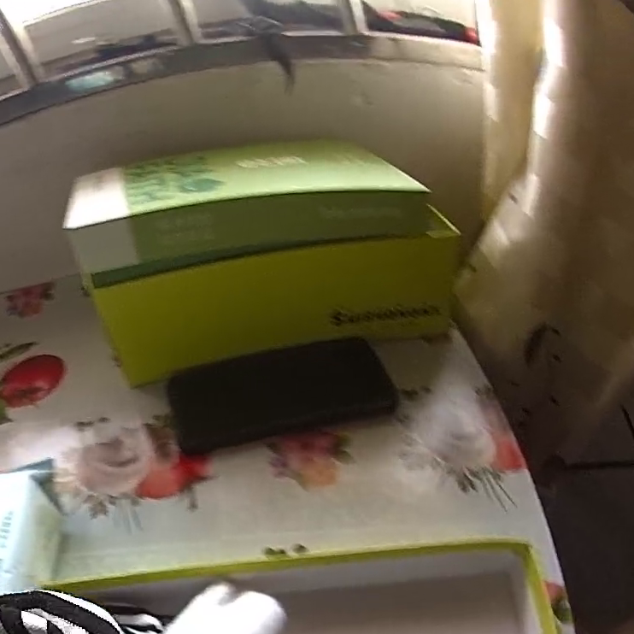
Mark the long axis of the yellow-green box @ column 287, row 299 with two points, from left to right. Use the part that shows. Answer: column 105, row 341 and column 470, row 279
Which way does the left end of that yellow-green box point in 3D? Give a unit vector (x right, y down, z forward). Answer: (-0.96, 0.19, -0.21)
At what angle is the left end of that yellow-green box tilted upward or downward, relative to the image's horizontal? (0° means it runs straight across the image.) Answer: 10 degrees downward
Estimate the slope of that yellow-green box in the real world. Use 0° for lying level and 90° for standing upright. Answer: 0 degrees
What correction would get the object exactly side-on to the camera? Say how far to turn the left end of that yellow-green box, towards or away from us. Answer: Turn it 10 degrees away from us
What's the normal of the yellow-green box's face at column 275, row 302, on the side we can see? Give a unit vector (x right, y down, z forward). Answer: (0.28, 0.57, -0.77)
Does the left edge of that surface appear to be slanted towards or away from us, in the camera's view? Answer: Towards us
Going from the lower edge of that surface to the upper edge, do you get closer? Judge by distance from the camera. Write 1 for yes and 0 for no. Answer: 1
